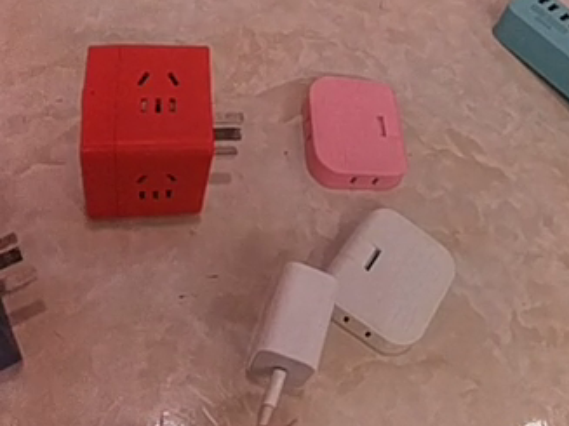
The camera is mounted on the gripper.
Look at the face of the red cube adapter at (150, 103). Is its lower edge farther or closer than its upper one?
Closer.
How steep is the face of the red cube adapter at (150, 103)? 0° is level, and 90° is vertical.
0°.
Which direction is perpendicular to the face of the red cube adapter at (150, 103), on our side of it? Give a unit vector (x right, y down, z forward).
x=0.21, y=-0.46, z=-0.86
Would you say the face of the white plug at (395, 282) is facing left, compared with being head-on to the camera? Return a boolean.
False
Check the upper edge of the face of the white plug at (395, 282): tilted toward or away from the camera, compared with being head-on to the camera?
Away.
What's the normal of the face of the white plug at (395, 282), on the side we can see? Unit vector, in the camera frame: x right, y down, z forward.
x=0.20, y=-0.47, z=-0.86
